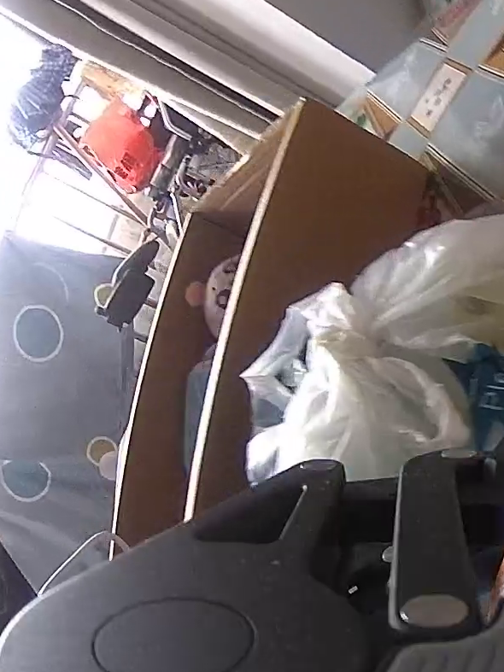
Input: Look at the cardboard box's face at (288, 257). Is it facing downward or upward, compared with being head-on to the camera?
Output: up
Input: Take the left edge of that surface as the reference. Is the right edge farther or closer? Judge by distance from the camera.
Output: farther
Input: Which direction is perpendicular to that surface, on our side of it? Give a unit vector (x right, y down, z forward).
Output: (0.35, -0.14, -0.93)
